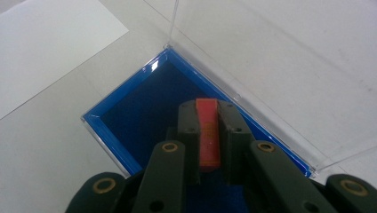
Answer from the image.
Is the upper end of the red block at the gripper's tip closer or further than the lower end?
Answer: Further.
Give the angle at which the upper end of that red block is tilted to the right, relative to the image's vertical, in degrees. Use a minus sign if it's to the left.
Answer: -4
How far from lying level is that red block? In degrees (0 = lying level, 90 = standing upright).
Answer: 10°.
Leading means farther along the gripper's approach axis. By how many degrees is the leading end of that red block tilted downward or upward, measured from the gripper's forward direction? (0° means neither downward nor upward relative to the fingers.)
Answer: 42° up.
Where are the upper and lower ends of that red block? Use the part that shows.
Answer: (206, 98) and (211, 170)
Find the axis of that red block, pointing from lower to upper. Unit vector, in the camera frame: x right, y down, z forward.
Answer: x=-0.01, y=-0.87, z=0.50
